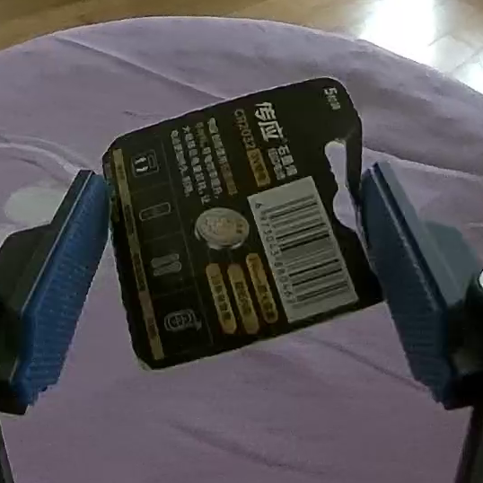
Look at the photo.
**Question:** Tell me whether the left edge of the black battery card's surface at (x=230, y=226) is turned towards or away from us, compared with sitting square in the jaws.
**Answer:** Away.

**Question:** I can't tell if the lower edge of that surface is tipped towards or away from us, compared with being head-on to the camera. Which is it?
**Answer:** Towards.

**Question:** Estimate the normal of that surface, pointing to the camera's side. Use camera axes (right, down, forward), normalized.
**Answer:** (-0.15, -0.35, -0.92)

